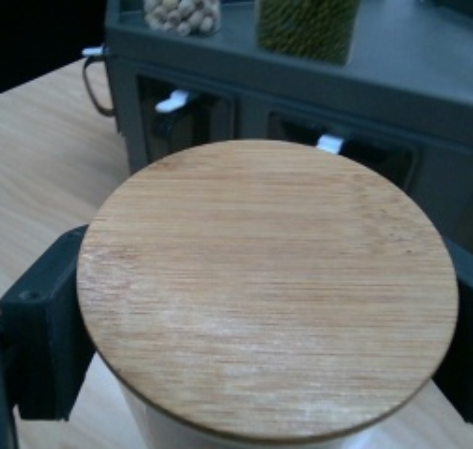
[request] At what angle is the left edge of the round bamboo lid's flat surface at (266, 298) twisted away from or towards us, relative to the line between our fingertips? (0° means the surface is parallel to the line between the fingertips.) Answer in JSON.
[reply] {"direction": "none", "degrees": 0}
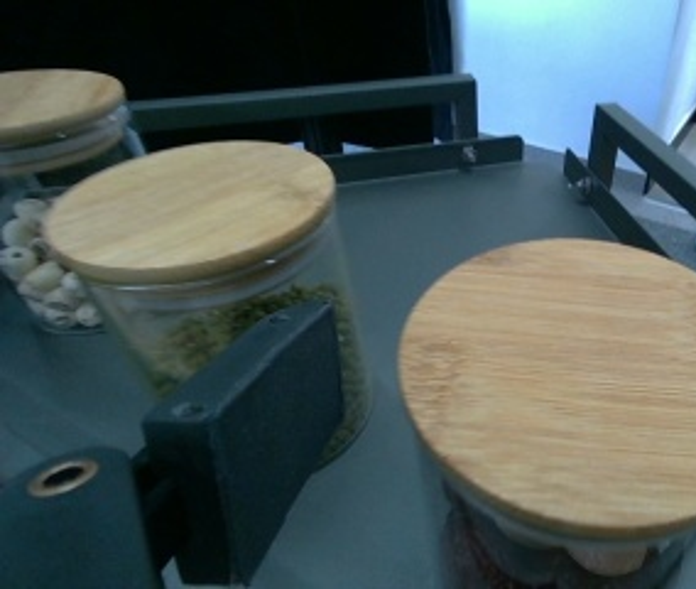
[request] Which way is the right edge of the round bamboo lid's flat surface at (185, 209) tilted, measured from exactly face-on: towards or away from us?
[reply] Towards
